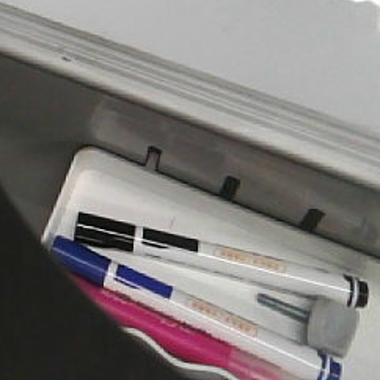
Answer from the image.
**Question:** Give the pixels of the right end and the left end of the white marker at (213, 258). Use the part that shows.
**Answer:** (368, 294) and (76, 225)

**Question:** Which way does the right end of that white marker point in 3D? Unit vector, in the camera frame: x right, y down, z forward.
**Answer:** [0.98, 0.18, 0.06]

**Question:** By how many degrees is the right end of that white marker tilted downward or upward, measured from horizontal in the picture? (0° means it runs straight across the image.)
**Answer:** Down by 13 deg

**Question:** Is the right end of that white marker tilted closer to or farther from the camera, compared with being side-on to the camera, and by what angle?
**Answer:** Farther by 6 deg

